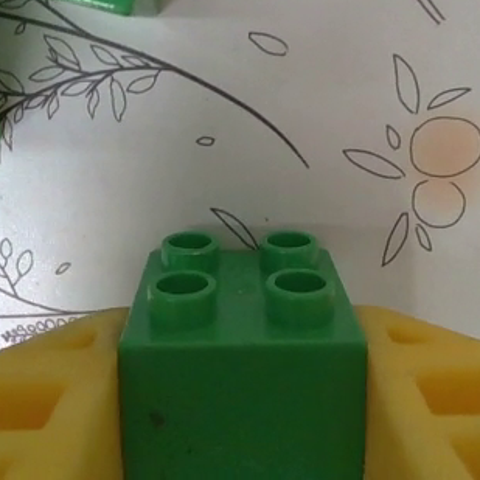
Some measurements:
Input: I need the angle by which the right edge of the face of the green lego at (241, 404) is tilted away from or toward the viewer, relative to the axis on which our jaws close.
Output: 0°
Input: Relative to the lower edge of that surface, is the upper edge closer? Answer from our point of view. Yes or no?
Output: yes
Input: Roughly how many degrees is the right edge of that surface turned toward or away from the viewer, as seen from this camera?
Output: 1° away
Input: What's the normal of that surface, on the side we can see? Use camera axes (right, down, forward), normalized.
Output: x=0.01, y=0.33, z=-0.94
